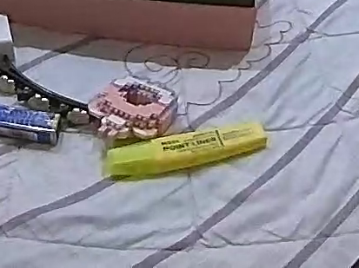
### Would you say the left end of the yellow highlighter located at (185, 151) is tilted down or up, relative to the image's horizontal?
Down.

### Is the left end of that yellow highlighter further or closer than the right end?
Closer.

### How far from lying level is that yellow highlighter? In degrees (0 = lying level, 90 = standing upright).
1 degree.

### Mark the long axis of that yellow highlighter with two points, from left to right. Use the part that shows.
(103, 165) and (266, 132)

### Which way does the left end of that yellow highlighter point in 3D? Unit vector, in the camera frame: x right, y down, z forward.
(-0.96, 0.19, -0.19)

